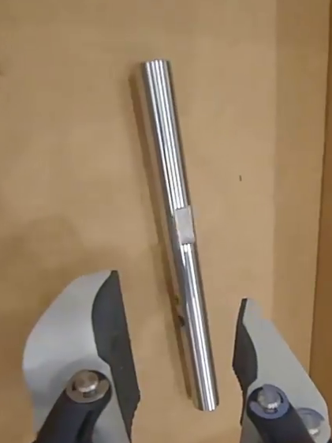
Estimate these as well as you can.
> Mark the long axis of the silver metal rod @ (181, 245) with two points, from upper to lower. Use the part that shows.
(154, 60) and (205, 411)
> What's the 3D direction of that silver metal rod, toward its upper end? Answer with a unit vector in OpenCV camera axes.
x=-0.16, y=-0.97, z=-0.17
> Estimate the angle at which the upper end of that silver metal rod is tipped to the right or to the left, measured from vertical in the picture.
Left by 8°.
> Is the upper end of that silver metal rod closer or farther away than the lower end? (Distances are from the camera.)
Closer.
